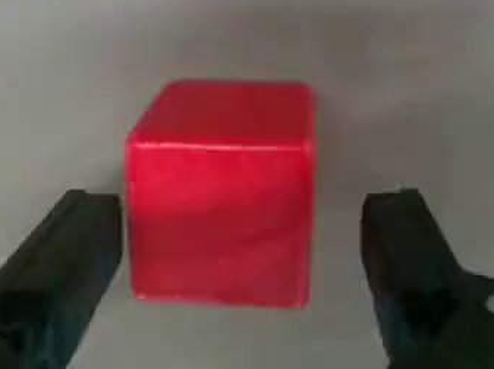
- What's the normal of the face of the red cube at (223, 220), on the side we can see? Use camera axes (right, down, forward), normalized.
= [-0.11, 0.40, -0.91]
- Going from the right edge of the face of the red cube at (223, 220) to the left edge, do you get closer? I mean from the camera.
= No
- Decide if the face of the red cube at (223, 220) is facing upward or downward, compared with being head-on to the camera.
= Downward
